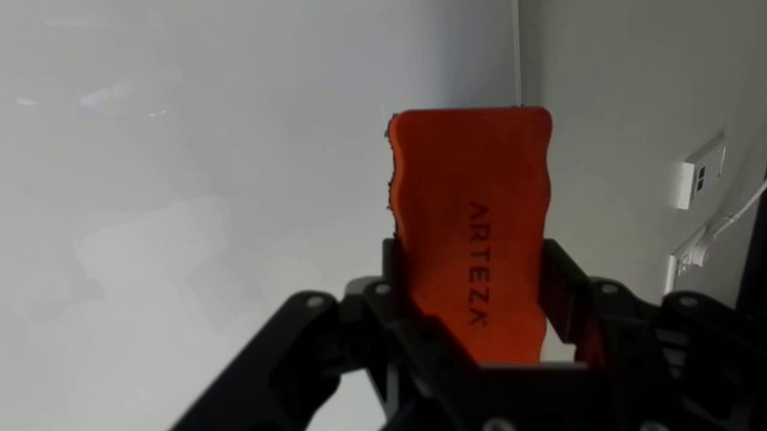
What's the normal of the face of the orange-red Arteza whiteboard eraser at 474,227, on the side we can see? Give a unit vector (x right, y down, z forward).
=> (0.04, 0.16, -0.99)
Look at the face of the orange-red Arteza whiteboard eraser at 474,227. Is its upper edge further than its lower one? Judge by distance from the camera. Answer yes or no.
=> no
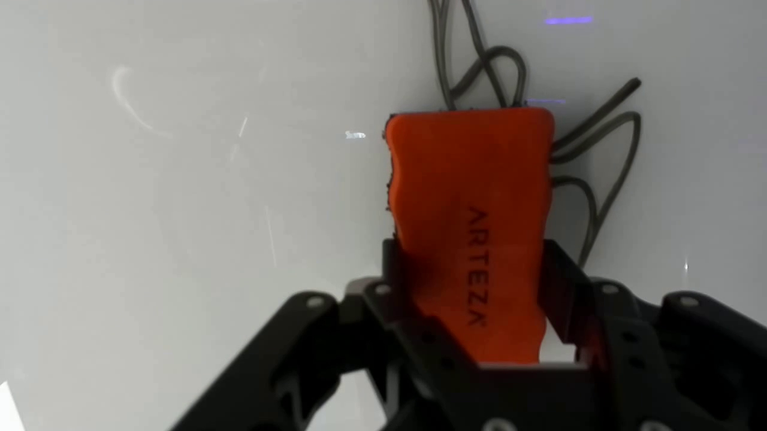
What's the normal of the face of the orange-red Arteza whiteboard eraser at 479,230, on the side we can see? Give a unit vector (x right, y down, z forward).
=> (-0.01, 0.26, -0.96)
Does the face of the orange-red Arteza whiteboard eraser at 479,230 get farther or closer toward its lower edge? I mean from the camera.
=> farther
